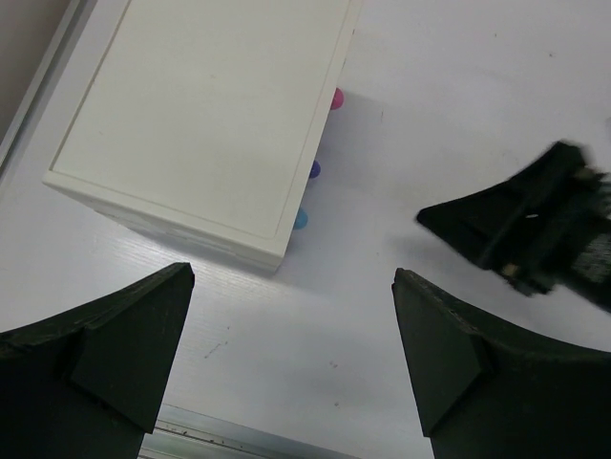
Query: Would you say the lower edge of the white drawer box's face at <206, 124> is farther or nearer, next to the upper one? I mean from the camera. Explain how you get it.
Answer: Normal (right, down, forward): [0.11, -0.19, -0.98]
Result: nearer
